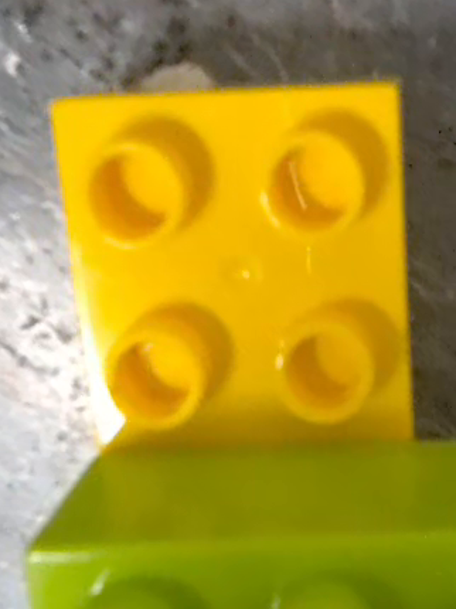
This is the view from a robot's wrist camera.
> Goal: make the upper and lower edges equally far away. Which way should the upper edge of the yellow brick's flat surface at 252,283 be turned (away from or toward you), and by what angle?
Turn it 11° away from me.
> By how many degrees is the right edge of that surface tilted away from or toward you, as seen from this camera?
8° toward.
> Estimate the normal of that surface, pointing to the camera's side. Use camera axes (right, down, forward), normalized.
(-0.16, 0.21, -0.97)
